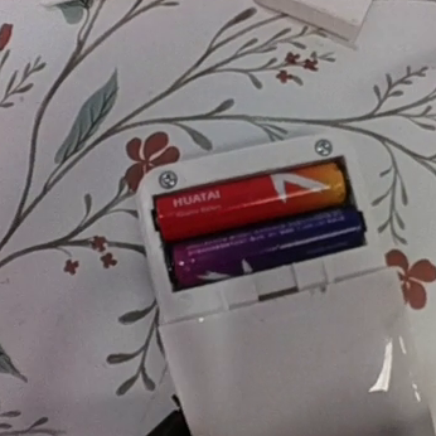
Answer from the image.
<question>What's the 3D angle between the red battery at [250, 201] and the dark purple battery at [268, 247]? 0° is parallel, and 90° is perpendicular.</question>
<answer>0°</answer>
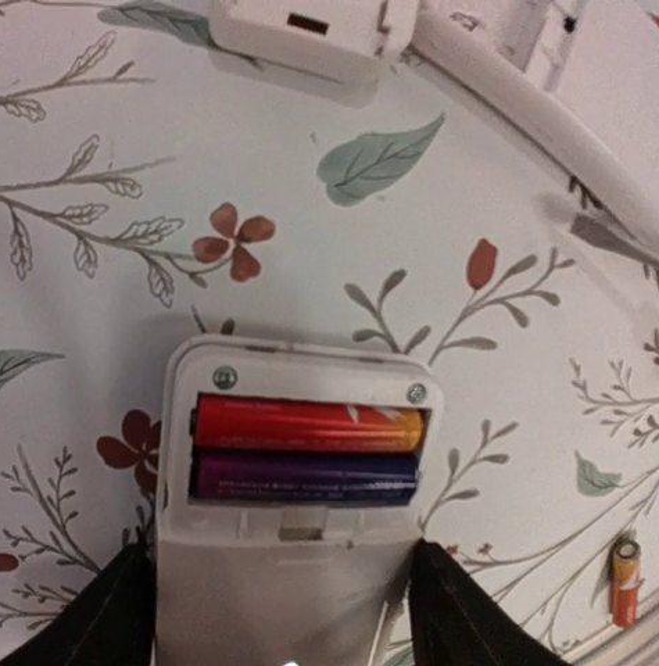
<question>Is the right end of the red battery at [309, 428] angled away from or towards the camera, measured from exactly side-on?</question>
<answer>away</answer>
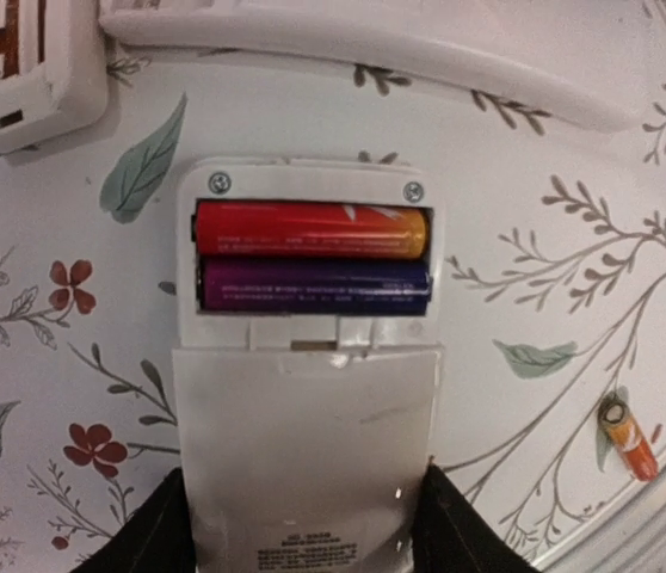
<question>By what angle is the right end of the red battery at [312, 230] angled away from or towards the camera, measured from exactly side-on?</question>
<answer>6° away</answer>
